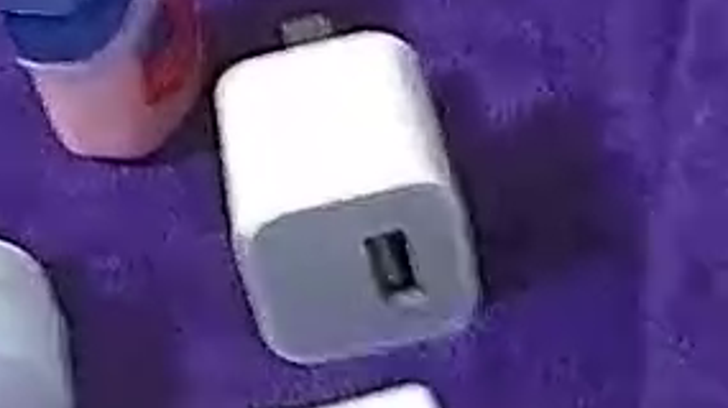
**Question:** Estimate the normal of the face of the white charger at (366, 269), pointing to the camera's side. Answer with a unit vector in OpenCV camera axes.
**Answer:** (0.12, 0.65, -0.75)

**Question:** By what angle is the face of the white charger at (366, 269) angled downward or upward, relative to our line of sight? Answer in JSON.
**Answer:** {"direction": "down", "degrees": 43}

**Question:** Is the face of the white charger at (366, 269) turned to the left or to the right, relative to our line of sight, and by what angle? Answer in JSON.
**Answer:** {"direction": "right", "degrees": 10}

